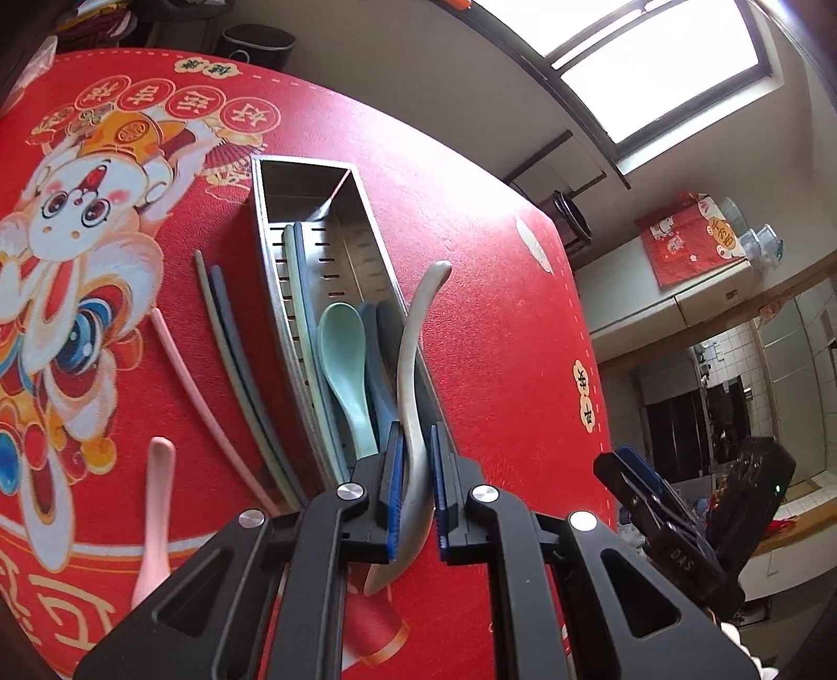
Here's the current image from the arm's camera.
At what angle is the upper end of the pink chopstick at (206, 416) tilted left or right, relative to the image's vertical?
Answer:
Left by 31°.
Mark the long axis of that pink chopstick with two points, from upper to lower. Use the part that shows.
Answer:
(153, 308) and (277, 514)
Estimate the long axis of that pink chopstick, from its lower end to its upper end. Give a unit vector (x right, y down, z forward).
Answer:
x=-0.54, y=-0.84, z=-0.06
